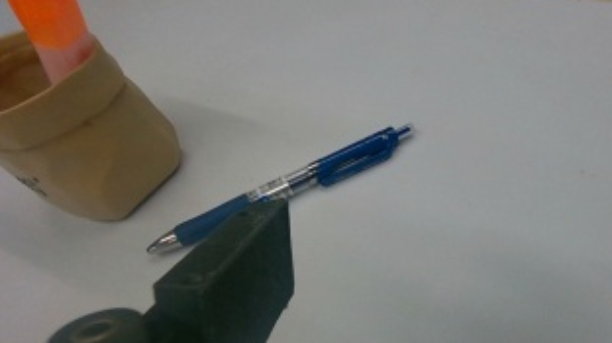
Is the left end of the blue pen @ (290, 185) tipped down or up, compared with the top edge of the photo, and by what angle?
23° down
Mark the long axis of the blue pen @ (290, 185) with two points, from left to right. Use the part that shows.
(145, 246) and (415, 133)
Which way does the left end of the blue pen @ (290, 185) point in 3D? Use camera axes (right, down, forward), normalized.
[-0.92, 0.39, -0.01]
